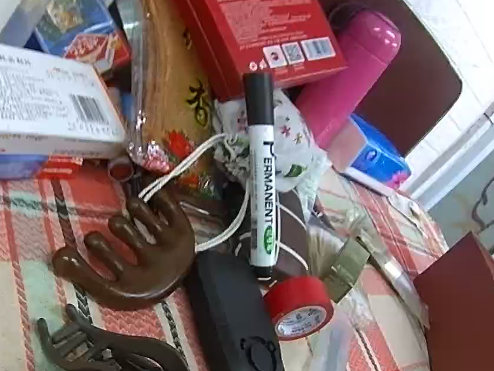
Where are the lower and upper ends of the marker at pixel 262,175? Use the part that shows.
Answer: 261,279 and 258,72
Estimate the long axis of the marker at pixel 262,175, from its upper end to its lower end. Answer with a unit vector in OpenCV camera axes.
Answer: [0.00, 1.00, 0.04]
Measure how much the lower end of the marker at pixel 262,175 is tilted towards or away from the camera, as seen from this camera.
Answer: away by 1°
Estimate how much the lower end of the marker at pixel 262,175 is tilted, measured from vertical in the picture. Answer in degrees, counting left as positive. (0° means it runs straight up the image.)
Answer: -1
